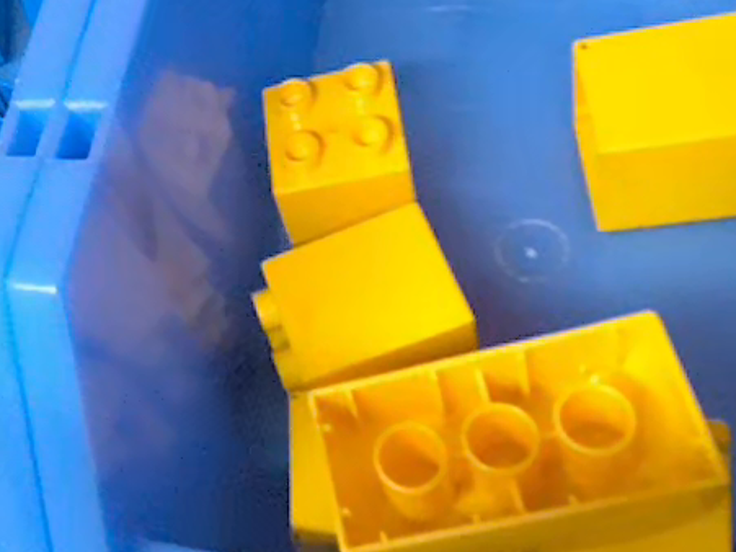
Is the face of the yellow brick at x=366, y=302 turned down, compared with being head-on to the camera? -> no
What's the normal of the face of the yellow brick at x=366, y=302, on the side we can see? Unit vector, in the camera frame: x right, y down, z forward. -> [-0.13, -0.49, -0.86]
